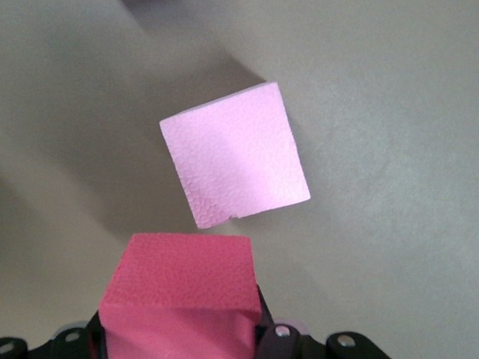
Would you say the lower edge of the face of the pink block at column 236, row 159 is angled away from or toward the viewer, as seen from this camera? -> away
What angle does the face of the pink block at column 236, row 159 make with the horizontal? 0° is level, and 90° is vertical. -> 1°
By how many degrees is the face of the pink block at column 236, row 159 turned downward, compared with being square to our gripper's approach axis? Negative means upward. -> 7
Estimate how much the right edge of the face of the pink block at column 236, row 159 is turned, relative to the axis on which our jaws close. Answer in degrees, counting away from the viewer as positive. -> -8
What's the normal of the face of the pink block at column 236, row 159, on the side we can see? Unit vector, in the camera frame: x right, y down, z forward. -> x=-0.04, y=0.25, z=-0.97
